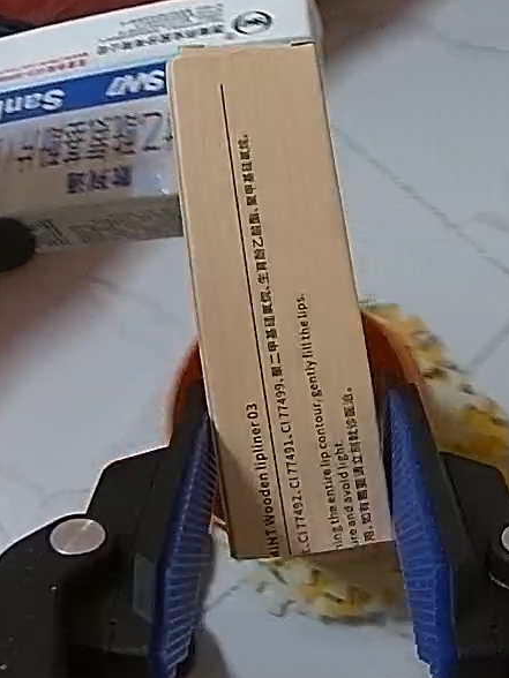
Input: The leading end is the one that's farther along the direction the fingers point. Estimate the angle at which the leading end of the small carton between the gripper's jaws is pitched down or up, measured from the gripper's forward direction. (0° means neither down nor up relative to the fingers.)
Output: 63 degrees up
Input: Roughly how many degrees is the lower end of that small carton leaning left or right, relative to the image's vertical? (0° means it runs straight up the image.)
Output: 10 degrees right
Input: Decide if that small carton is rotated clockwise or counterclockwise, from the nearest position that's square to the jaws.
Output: counterclockwise
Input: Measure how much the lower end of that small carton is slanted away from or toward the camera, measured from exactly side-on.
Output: 8 degrees toward the camera
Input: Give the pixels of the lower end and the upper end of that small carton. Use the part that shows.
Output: (319, 553) and (233, 44)
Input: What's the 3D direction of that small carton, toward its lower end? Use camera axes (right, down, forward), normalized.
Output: [0.16, 0.98, -0.07]
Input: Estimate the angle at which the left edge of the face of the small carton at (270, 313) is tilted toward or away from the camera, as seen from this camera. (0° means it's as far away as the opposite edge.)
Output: 4 degrees away from the camera
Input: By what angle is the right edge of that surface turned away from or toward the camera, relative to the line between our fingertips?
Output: 2 degrees toward the camera
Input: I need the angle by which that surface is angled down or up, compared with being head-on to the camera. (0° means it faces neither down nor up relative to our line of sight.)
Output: 5 degrees up
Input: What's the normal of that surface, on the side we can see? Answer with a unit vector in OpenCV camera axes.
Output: [-0.09, -0.04, -1.00]
